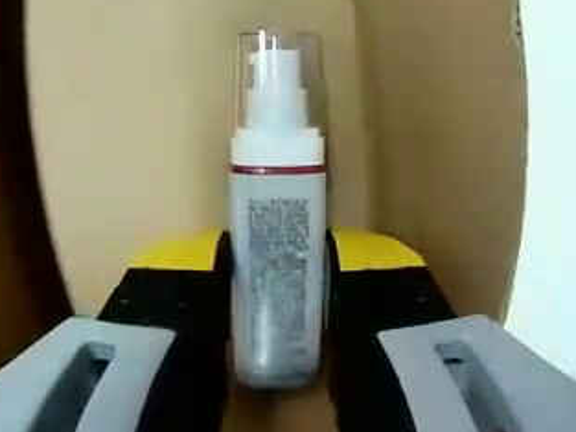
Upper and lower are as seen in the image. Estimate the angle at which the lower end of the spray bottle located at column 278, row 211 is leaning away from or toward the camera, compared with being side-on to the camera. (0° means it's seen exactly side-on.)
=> away by 1°
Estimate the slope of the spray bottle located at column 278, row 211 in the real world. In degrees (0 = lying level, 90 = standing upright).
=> 19°
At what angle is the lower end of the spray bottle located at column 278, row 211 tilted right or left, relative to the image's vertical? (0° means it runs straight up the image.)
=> 0°
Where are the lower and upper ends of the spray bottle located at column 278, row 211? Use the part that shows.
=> column 277, row 387 and column 277, row 32
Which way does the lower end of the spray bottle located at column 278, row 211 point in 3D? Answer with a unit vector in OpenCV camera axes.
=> x=0.01, y=1.00, z=0.03
